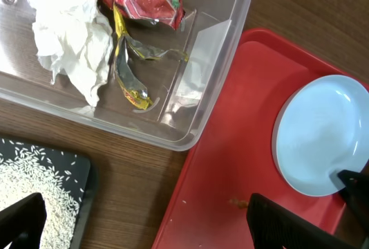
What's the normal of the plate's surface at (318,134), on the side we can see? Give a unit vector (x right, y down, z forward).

[0.33, 0.12, -0.93]

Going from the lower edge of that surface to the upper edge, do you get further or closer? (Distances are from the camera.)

closer

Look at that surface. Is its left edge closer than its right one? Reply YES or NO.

YES

